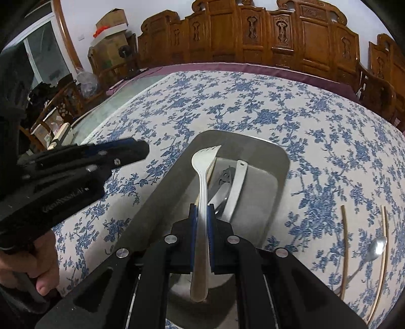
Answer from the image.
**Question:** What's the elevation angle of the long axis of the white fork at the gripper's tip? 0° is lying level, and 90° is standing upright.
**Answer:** 8°

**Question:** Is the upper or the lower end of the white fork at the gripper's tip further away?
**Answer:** upper

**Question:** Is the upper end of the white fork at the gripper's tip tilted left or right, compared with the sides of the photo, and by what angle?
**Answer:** right by 1°

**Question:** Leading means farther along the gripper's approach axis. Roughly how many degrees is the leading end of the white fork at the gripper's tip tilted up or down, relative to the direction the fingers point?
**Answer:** up by 46°

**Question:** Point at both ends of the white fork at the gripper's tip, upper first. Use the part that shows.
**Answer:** (203, 144) and (201, 302)

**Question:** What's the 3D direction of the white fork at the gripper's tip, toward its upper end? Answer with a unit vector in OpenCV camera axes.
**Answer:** x=0.01, y=-0.85, z=0.53

